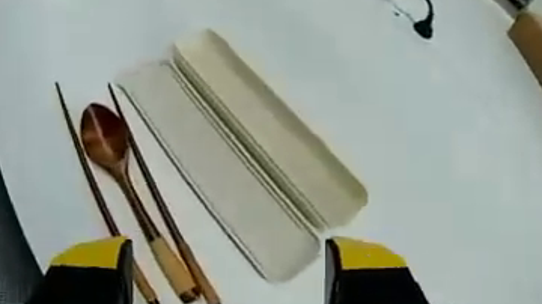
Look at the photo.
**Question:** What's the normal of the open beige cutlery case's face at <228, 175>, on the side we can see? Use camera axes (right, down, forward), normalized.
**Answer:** [0.24, -0.46, -0.86]

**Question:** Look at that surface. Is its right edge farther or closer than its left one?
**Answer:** farther

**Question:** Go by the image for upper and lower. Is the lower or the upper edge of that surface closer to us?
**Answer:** lower

